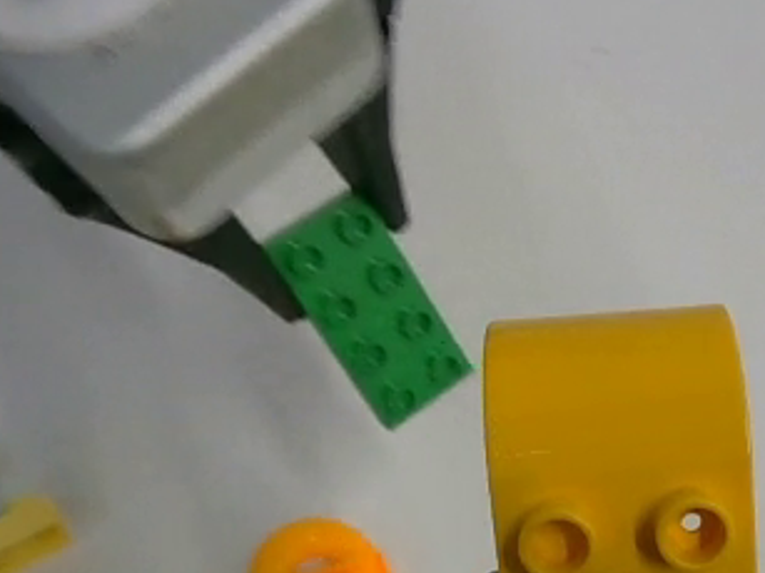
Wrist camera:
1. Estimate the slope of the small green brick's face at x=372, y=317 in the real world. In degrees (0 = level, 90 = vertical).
36°
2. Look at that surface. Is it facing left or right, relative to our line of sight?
right
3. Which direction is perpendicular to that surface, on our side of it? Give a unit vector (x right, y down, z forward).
x=0.28, y=0.10, z=-0.95
